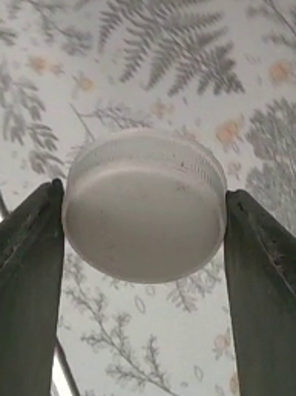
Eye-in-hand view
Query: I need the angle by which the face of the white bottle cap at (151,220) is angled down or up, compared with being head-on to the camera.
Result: 38° down
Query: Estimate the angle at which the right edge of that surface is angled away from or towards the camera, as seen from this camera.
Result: 4° towards the camera
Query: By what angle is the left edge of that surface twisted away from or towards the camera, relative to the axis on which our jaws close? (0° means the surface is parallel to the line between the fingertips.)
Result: 2° away from the camera
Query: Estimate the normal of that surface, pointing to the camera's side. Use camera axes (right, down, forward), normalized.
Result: x=-0.05, y=0.59, z=-0.81
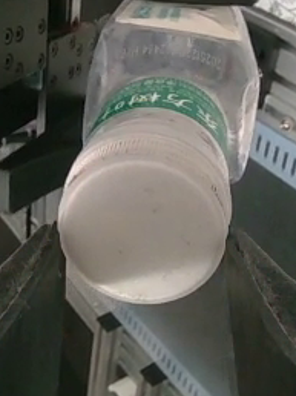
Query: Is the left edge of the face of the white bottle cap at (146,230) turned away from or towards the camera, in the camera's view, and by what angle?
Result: 7° away from the camera
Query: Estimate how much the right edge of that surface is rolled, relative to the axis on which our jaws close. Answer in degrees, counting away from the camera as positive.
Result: -5
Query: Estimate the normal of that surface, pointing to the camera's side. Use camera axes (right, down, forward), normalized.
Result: x=-0.11, y=0.31, z=-0.95
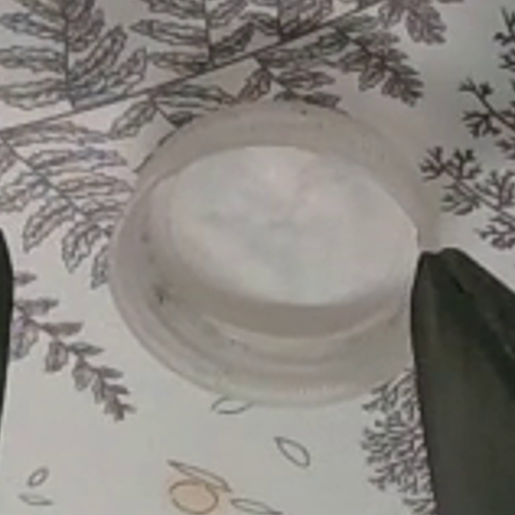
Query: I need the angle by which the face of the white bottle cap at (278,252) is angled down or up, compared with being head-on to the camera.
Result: 39° down
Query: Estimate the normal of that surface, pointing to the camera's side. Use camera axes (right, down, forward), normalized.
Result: x=-0.12, y=0.62, z=-0.77
